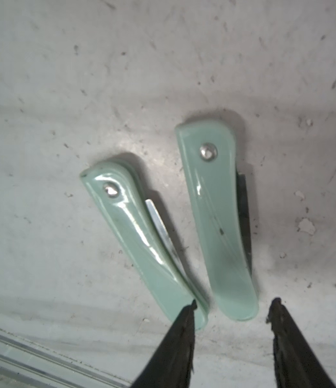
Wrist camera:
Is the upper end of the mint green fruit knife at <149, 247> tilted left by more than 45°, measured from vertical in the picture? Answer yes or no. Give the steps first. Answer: Ends: upper <101, 162>; lower <197, 332>
Result: No
